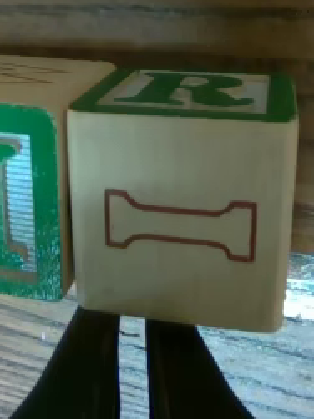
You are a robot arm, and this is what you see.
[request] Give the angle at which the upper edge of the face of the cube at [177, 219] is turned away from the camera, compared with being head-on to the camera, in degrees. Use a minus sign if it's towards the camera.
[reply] -27
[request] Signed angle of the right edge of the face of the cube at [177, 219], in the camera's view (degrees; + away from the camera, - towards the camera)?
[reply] -8
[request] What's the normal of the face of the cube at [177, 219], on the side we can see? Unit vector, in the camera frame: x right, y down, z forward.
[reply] [-0.15, 0.43, -0.89]
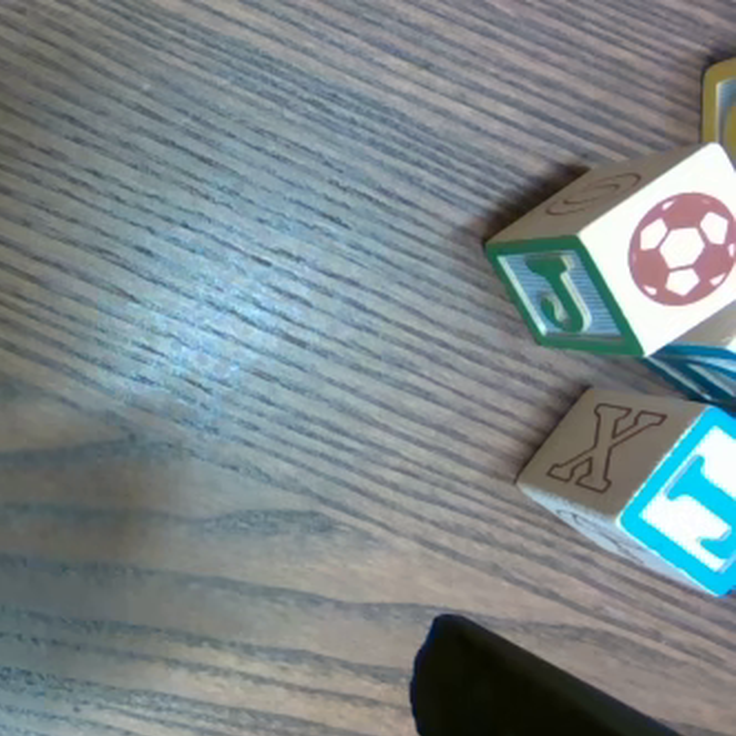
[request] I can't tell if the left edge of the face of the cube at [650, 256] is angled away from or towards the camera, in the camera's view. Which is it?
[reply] towards the camera
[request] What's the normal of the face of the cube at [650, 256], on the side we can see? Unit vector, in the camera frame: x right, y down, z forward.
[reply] [0.43, 0.10, -0.90]
